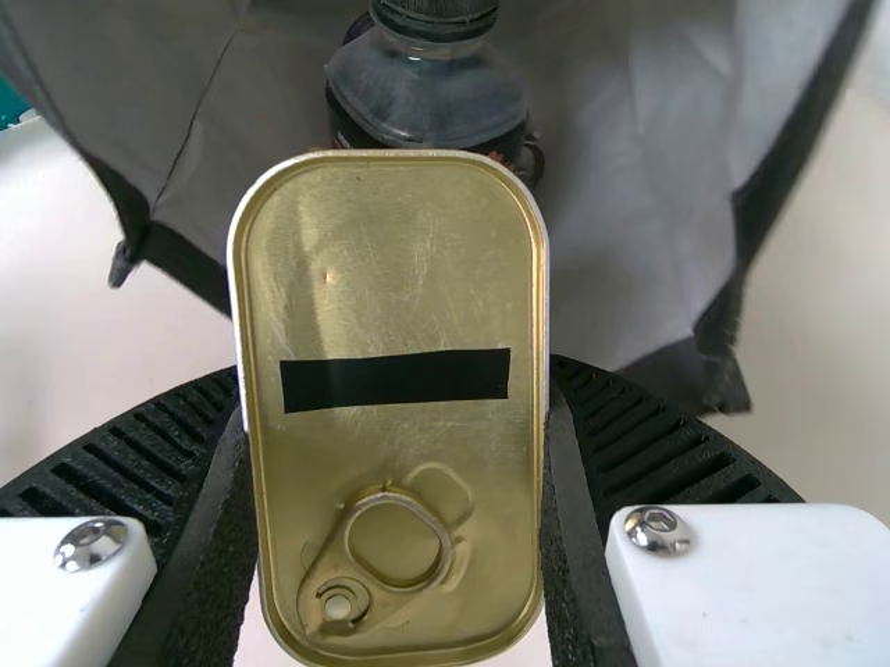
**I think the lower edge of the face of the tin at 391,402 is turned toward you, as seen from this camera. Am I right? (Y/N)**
N

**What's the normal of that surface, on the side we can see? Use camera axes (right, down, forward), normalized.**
(0.12, 0.09, -0.99)

